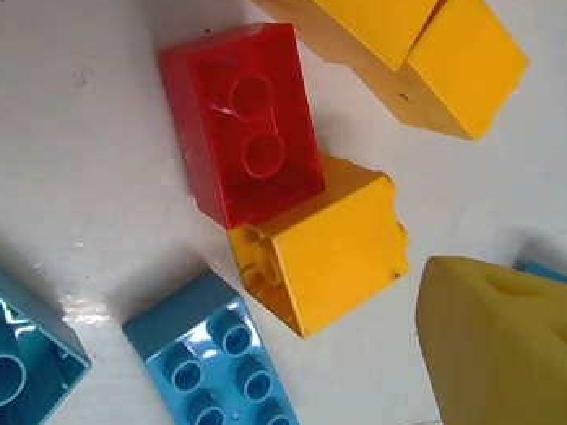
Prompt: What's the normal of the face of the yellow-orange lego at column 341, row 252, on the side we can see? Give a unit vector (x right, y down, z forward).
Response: (0.53, 0.28, -0.80)

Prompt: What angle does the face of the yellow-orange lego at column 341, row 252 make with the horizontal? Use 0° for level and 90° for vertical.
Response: 0 degrees

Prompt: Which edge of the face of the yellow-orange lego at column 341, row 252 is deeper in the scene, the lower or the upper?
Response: the lower edge

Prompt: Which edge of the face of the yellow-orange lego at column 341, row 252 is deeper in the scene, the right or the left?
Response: the right edge

